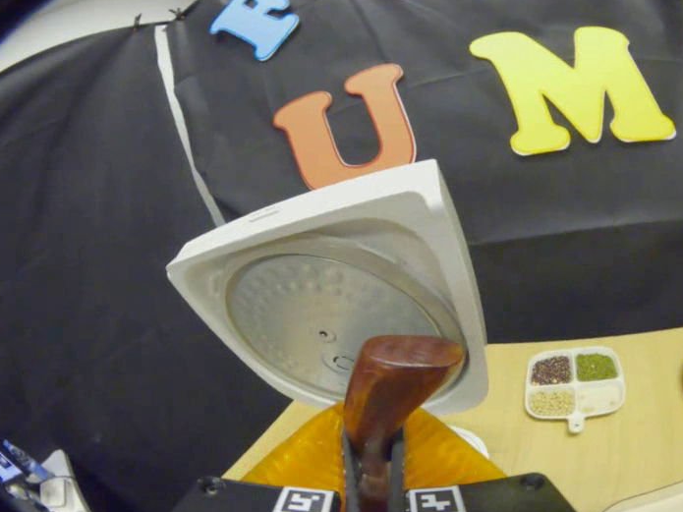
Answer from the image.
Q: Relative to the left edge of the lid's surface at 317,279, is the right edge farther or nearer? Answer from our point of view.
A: nearer
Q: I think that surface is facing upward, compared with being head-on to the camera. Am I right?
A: nope
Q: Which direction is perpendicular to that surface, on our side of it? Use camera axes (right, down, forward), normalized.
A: (-0.34, 0.52, -0.79)
